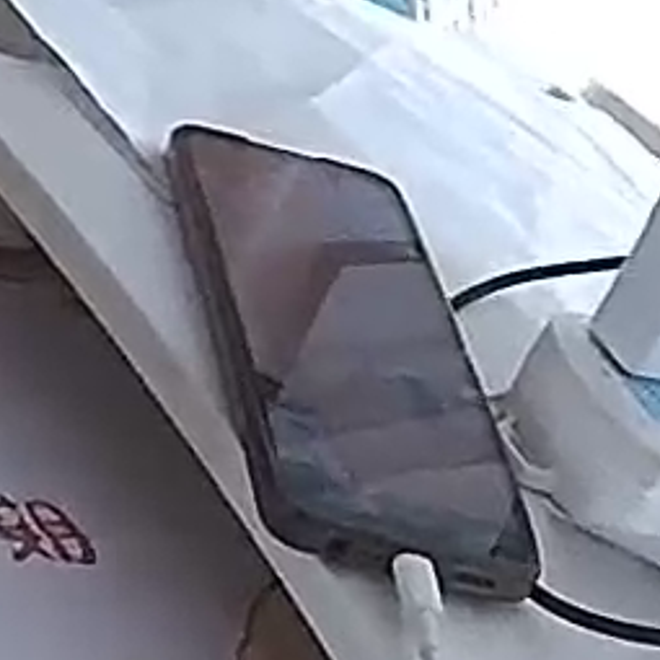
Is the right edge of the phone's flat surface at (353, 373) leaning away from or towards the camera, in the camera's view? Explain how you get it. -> Normal (right, down, forward): x=0.35, y=-0.79, z=-0.50
Result: away from the camera
